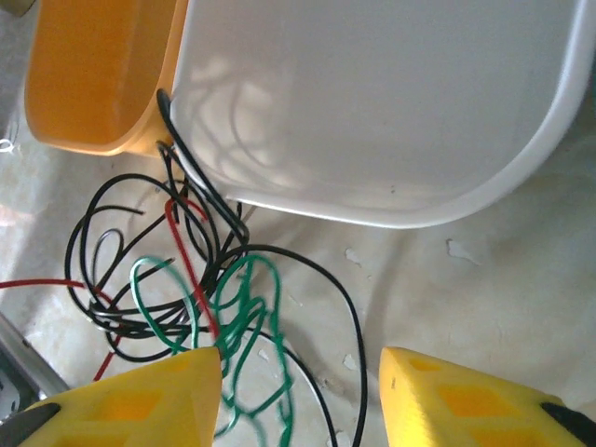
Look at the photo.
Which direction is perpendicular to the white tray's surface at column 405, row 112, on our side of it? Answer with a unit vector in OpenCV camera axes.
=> [-0.53, -0.09, -0.84]
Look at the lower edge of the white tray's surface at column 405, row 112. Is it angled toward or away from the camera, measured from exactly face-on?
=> toward
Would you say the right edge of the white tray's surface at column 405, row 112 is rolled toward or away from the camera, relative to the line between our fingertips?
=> toward
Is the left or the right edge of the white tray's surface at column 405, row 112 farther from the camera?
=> left
